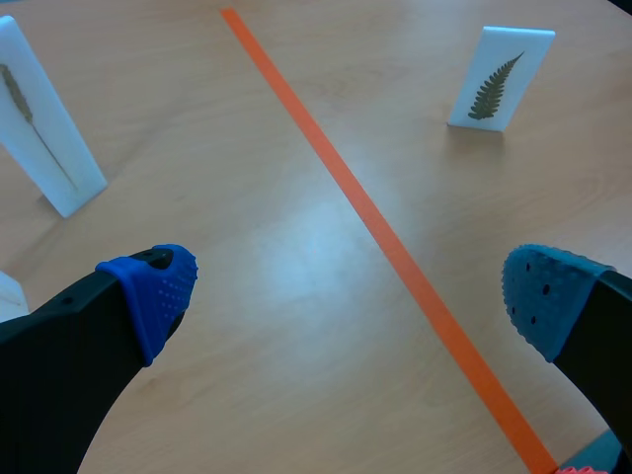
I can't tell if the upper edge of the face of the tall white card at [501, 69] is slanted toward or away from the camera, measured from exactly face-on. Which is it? Toward the camera.
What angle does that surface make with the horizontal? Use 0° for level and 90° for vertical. 86 degrees.
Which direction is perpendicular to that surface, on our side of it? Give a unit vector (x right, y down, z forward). (-0.07, 0.81, -0.58)
